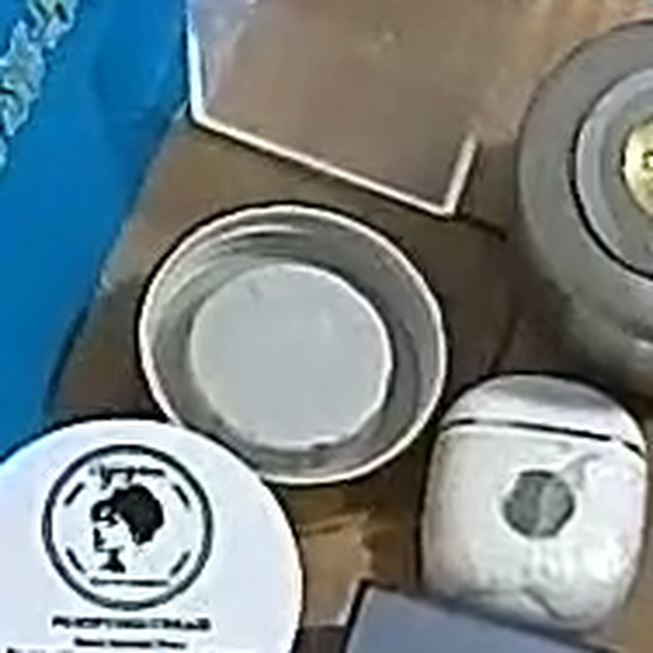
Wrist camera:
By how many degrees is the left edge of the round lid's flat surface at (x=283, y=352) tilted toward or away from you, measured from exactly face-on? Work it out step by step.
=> Normal (right, down, forward): x=0.11, y=-0.45, z=-0.89
Result: toward me by 6 degrees
